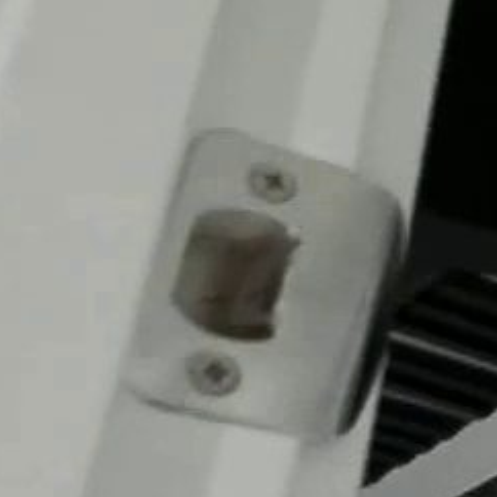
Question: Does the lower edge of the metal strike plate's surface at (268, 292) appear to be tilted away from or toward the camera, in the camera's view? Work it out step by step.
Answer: Normal (right, down, forward): (0.37, -0.34, -0.87)
Result: toward

